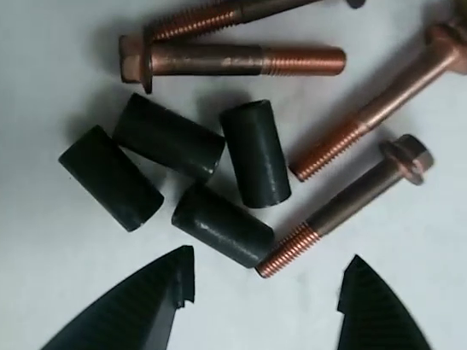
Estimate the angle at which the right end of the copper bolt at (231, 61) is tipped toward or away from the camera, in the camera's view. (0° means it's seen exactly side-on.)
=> away from the camera by 13°
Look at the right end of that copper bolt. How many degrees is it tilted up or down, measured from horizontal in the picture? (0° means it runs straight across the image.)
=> 0°
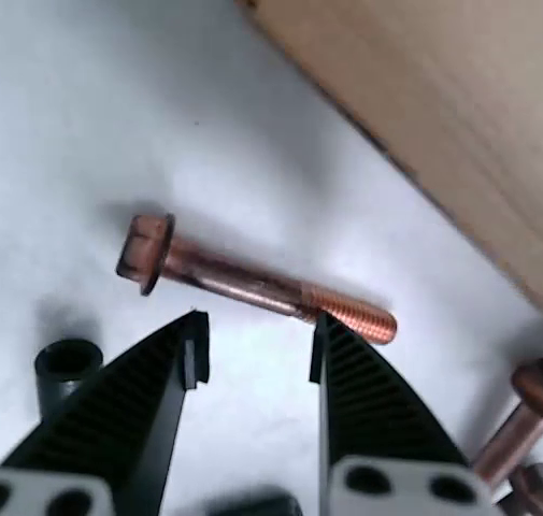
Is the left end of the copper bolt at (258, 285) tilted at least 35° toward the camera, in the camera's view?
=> no
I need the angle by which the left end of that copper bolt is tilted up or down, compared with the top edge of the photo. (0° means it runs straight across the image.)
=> up by 17°
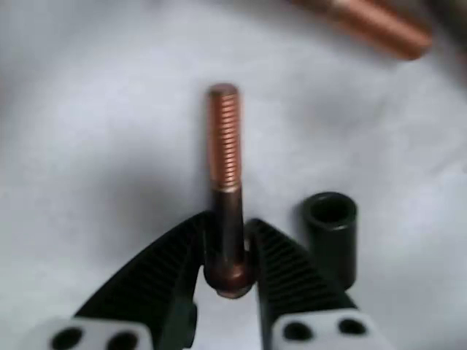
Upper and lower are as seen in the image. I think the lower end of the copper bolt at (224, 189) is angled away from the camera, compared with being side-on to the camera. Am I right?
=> yes
